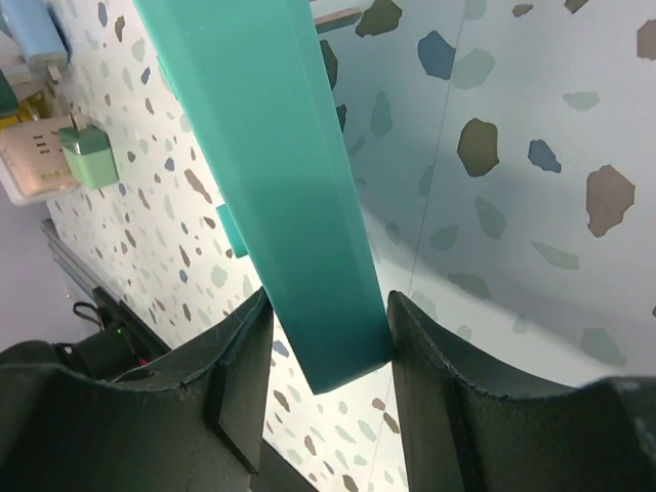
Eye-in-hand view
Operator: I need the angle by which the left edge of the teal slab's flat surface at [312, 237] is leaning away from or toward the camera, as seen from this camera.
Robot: 7° toward.
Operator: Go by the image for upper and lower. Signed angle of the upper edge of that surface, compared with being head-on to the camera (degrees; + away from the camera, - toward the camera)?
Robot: -16
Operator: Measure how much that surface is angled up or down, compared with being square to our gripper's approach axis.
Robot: 32° up.
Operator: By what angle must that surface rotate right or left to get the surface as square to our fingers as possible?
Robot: Turn it 12° left.
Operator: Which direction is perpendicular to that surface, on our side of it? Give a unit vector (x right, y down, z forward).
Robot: (0.15, 0.30, -0.94)
